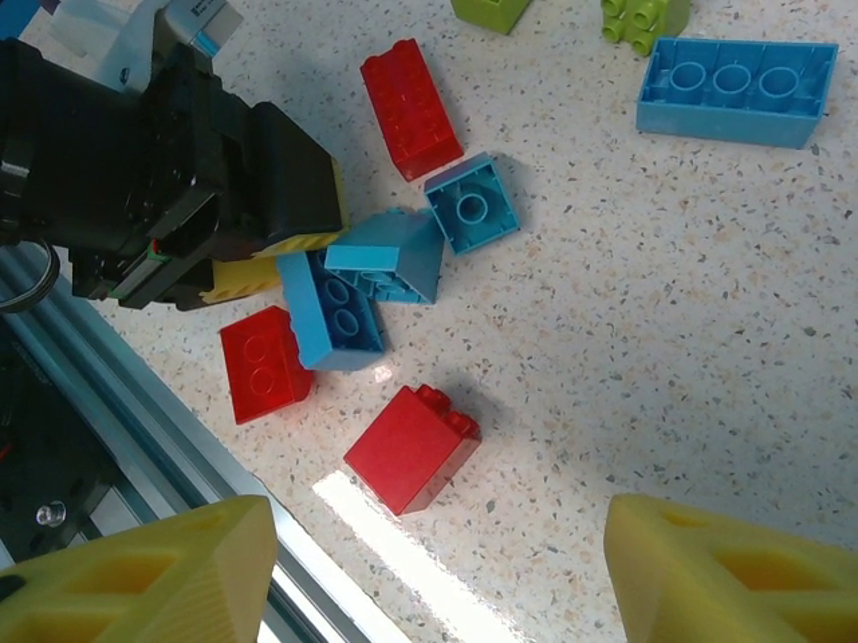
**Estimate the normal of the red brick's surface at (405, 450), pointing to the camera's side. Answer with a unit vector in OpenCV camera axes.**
x=-0.29, y=-0.24, z=-0.93

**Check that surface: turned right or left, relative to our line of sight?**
left

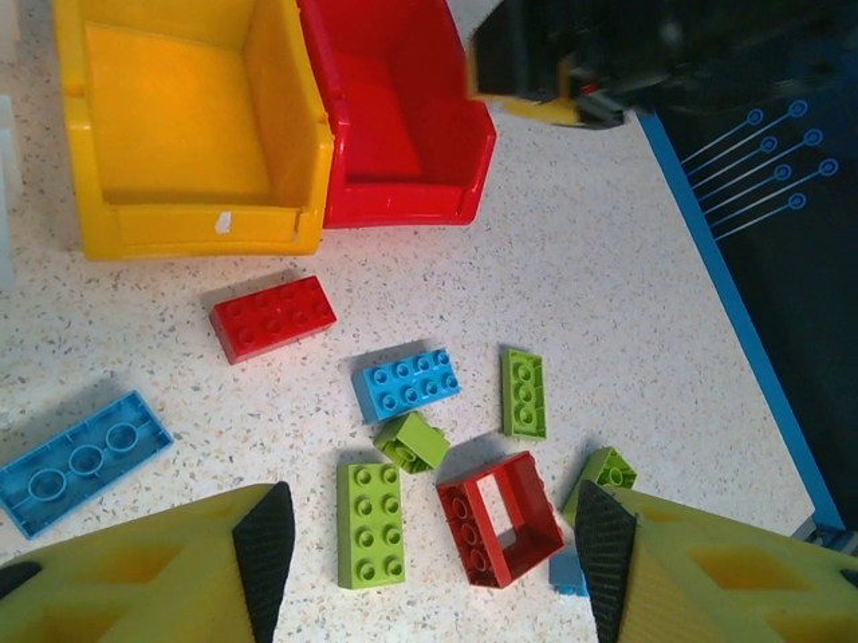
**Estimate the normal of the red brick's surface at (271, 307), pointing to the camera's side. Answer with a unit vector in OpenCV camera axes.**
x=0.47, y=-0.31, z=-0.82

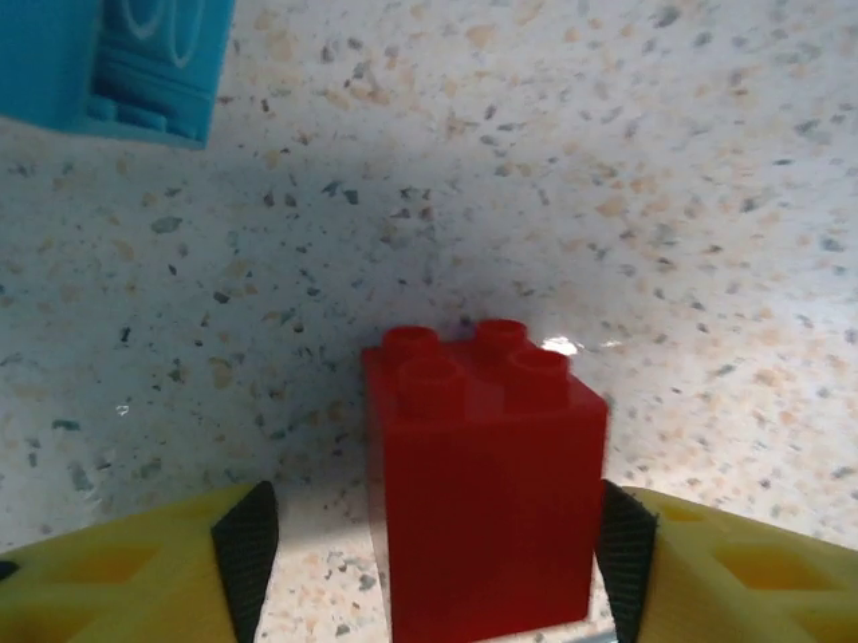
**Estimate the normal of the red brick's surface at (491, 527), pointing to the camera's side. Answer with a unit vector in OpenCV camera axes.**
x=0.20, y=0.27, z=-0.94

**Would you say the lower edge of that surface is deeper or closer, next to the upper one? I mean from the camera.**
deeper

